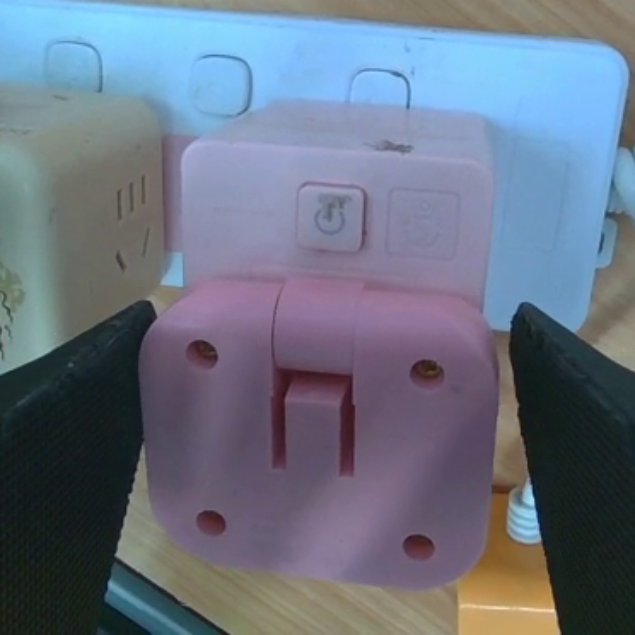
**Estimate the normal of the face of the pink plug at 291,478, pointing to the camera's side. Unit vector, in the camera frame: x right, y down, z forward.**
[-0.20, 0.39, -0.90]

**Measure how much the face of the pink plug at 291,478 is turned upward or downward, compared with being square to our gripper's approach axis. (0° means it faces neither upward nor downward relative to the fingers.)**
34° upward

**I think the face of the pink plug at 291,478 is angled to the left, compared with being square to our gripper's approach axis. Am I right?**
yes

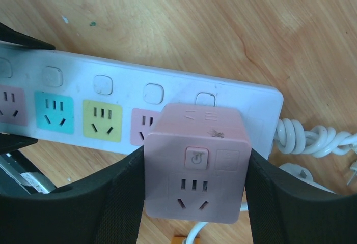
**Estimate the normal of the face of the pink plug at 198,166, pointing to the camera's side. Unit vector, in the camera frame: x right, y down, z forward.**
[-0.14, 0.23, -0.96]

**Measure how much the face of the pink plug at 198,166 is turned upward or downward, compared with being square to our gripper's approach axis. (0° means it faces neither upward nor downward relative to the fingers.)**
36° upward

